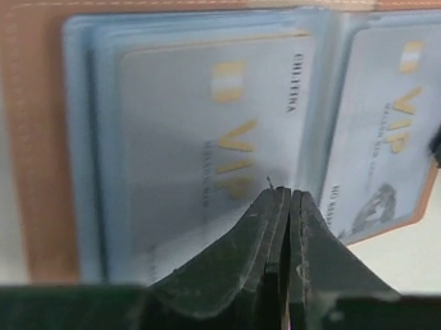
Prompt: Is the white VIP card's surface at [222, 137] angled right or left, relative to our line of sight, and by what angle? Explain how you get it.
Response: Normal (right, down, forward): (0.51, 0.46, -0.73)
Result: right by 34 degrees

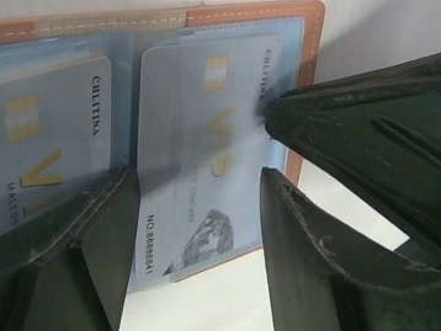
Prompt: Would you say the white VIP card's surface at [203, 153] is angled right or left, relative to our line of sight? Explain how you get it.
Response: Normal (right, down, forward): (0.57, 0.45, -0.69)
Result: right

